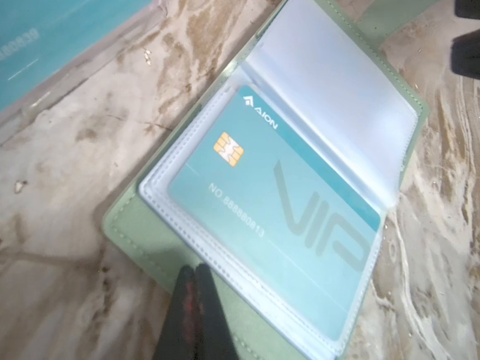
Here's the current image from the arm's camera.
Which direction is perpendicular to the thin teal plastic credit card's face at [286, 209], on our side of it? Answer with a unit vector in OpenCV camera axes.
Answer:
x=0.49, y=-0.07, z=-0.87
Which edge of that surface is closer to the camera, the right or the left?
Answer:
left
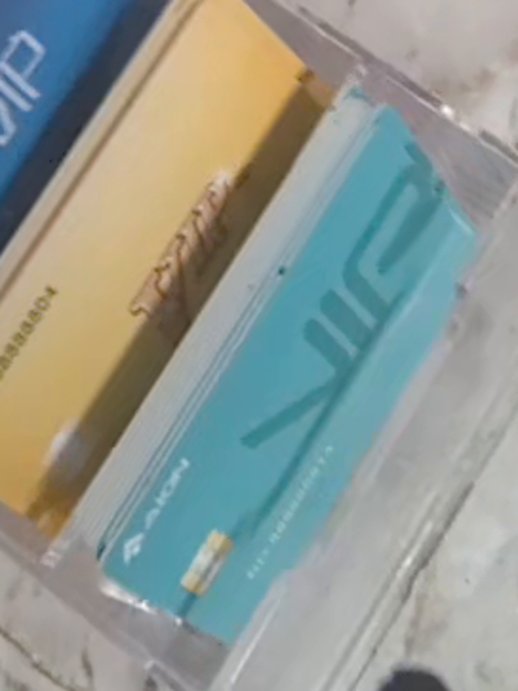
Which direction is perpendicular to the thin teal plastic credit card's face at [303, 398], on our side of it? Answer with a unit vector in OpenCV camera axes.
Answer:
x=0.50, y=0.25, z=-0.83
